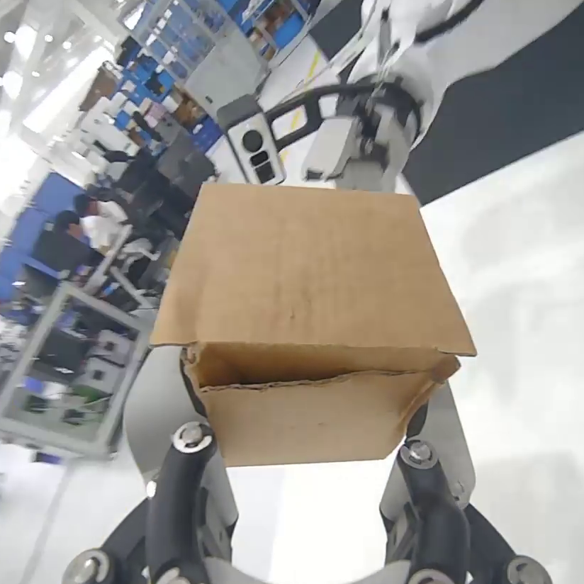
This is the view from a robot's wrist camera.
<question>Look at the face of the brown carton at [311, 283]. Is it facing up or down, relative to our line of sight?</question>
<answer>up</answer>
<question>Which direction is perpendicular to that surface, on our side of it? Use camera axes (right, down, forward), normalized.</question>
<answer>(0.02, -0.73, -0.68)</answer>
